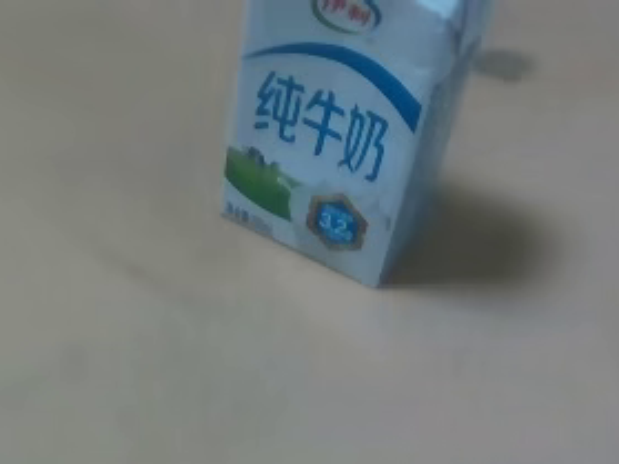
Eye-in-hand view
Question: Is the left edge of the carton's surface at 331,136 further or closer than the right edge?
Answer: Further.

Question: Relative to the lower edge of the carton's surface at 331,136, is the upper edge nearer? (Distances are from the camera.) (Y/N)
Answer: Y

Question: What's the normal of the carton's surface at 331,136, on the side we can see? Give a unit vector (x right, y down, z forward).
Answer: (-0.48, 0.56, -0.68)

